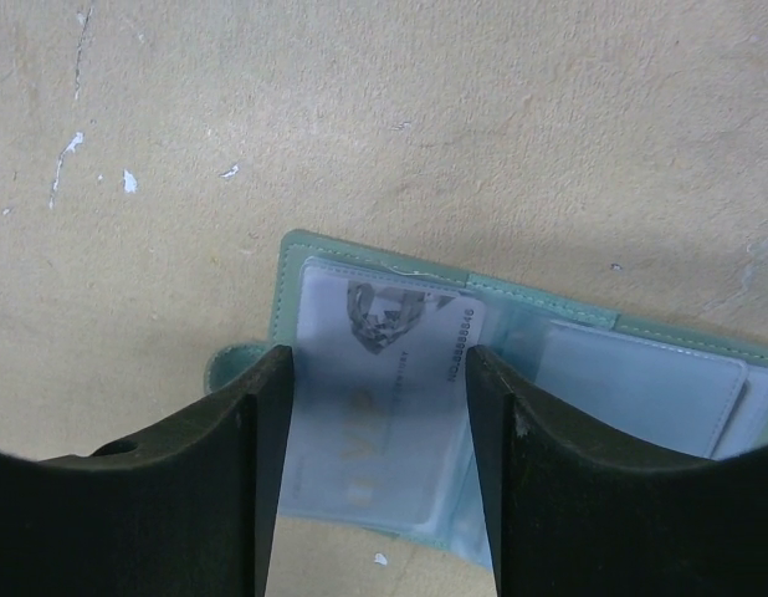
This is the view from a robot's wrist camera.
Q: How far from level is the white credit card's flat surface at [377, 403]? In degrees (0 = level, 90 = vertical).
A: 7°
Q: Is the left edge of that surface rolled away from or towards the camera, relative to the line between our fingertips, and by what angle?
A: away by 5°
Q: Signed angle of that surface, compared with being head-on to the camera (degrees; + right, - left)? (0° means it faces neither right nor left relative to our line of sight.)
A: -7
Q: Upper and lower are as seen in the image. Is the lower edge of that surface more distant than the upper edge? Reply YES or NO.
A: YES
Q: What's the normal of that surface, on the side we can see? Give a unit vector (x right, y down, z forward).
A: (-0.09, 0.33, -0.94)
